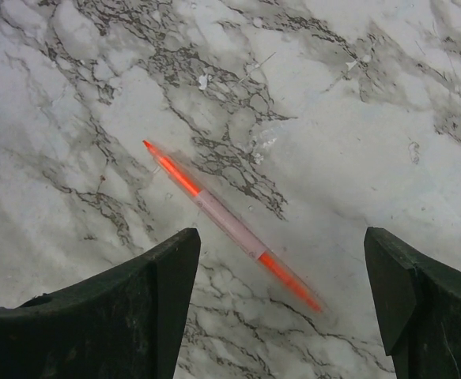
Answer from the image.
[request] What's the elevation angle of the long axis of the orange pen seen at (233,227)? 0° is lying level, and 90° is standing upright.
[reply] 3 degrees
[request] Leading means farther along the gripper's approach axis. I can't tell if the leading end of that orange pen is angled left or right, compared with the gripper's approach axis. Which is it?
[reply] Left
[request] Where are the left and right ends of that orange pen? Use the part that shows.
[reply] (143,141) and (321,310)
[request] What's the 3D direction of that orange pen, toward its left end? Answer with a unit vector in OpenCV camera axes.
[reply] x=-0.71, y=-0.69, z=0.14
